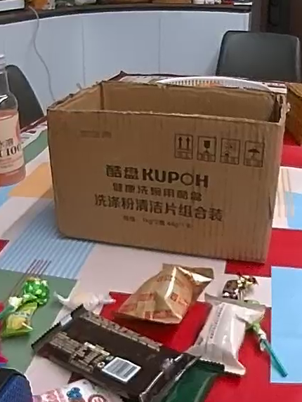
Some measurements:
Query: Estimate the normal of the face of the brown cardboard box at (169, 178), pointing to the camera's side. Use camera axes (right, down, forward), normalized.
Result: [-0.30, 0.45, -0.84]
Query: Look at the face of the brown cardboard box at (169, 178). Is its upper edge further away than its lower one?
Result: No
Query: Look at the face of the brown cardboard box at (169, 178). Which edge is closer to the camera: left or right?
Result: Right
